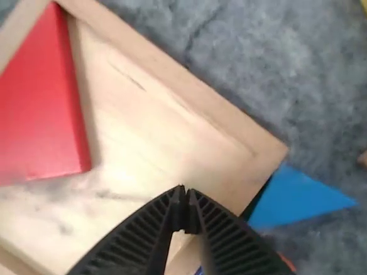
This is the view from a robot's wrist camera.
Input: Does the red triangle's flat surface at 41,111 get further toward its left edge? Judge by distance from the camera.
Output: yes
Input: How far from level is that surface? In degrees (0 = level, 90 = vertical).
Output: 5°
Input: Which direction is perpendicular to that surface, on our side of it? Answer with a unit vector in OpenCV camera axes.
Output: x=-0.19, y=0.02, z=-0.98
